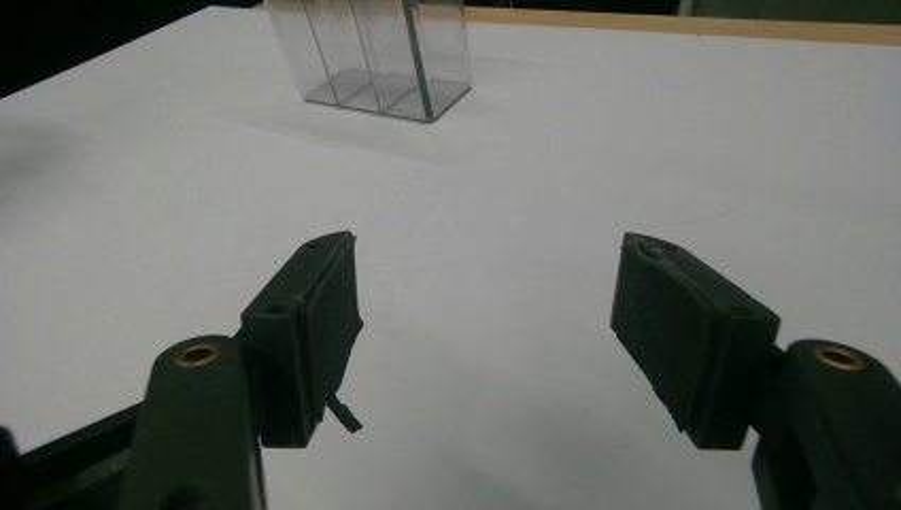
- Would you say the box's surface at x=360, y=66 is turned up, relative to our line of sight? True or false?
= False
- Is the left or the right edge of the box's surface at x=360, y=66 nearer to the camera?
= The right edge
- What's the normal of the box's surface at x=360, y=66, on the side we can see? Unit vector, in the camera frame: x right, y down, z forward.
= x=-0.53, y=0.66, z=-0.53
